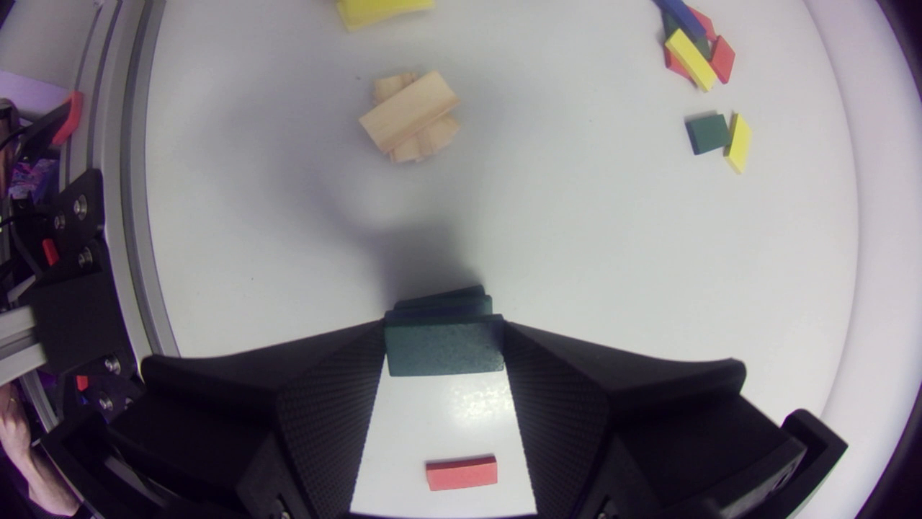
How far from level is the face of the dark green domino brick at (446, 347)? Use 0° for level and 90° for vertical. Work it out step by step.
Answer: Normal (right, down, forward): (0.06, 0.26, -0.96)
Up: (0.10, 0.14, -0.99)
Result: 7 degrees
